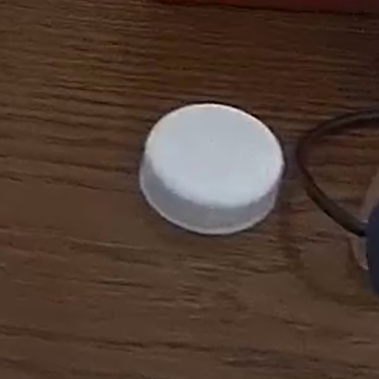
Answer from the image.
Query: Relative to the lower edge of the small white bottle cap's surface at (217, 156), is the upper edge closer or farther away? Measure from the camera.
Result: farther away
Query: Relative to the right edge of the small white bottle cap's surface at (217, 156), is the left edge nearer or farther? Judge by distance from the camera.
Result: nearer
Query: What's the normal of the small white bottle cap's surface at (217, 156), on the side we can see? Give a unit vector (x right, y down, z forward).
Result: (0.15, -0.61, -0.78)
